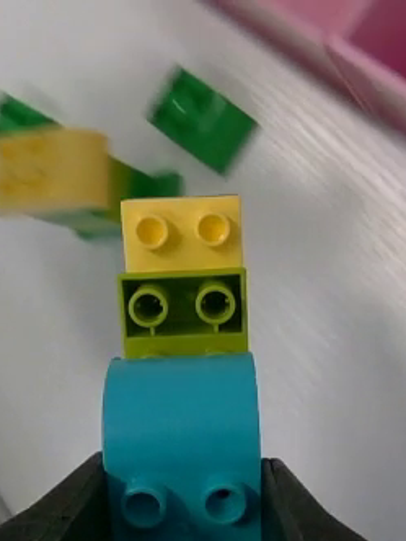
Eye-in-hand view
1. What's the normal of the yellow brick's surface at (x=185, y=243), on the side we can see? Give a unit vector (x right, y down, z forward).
(0.01, -0.15, -0.99)
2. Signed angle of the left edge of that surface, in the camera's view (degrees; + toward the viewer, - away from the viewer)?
-1
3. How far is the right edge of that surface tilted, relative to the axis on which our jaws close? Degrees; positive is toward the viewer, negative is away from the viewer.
-2
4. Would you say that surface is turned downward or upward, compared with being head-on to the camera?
Upward
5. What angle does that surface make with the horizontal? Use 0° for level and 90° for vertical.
27°
